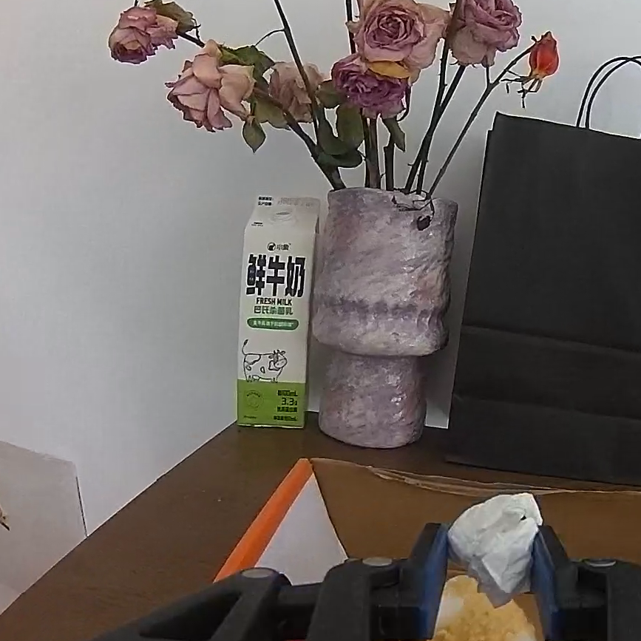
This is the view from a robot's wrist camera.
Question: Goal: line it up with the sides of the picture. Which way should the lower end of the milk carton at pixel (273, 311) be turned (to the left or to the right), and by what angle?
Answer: turn it to the right by 3 degrees

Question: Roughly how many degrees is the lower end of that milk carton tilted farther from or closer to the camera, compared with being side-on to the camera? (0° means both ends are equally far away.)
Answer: farther from the camera by 7 degrees

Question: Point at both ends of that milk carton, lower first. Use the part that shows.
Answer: (270, 426) and (283, 196)

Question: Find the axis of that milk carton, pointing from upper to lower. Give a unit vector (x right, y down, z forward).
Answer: x=-0.06, y=0.99, z=0.13

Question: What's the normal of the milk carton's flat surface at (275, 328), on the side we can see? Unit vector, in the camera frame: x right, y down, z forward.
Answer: x=-0.07, y=0.13, z=-0.99

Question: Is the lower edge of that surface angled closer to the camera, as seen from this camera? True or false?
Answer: false

